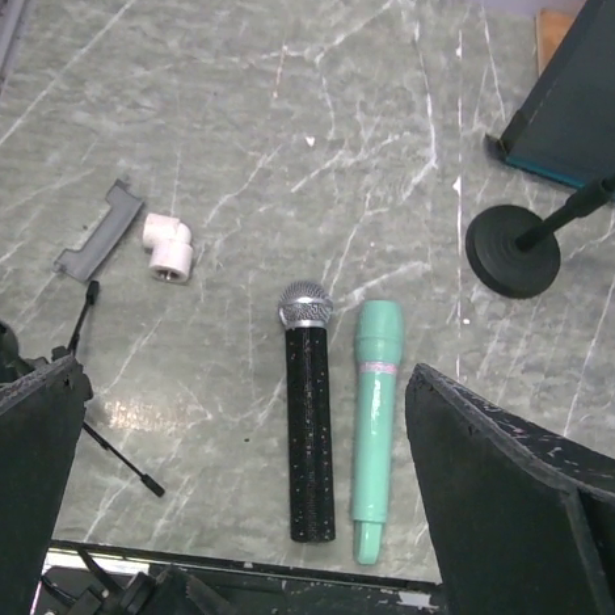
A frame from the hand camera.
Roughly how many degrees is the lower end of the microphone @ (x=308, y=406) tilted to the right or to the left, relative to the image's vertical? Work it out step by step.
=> Ends: lower (x=311, y=542); upper (x=306, y=281)
Result: 1 deg right
